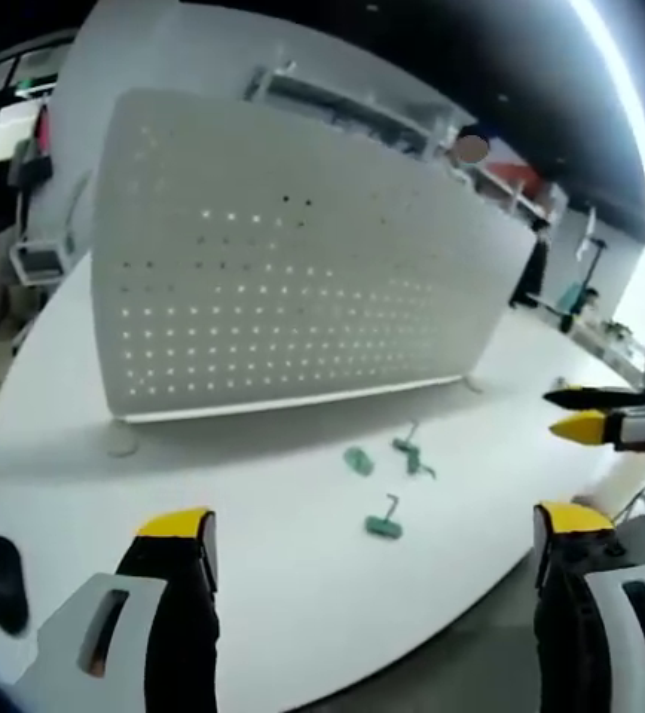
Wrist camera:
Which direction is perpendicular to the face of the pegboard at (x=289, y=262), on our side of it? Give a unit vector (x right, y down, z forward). x=0.43, y=0.55, z=-0.71
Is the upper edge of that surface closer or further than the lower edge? closer
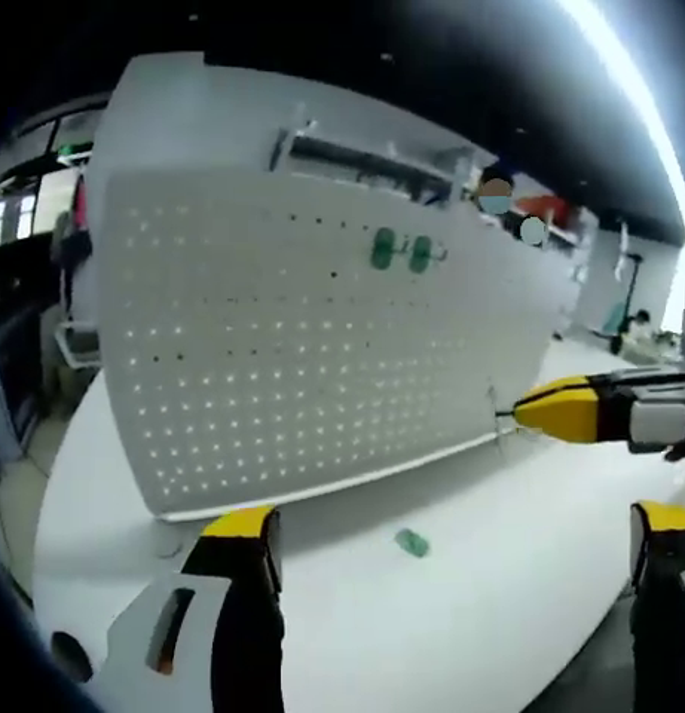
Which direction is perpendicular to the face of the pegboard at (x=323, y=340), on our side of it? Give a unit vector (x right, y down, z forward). x=0.40, y=0.35, z=-0.85
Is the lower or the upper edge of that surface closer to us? the upper edge
